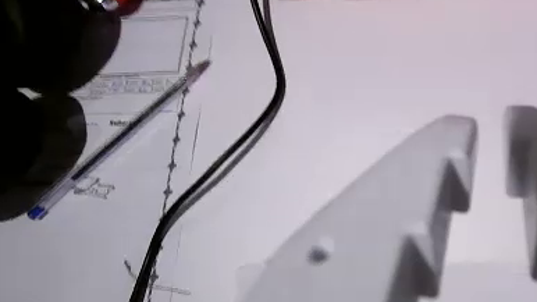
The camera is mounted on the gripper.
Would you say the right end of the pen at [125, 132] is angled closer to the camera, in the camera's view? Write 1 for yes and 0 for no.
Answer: 1
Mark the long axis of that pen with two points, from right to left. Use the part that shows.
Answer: [208, 61] and [30, 217]
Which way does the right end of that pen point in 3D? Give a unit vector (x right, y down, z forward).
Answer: (0.70, -0.68, -0.21)
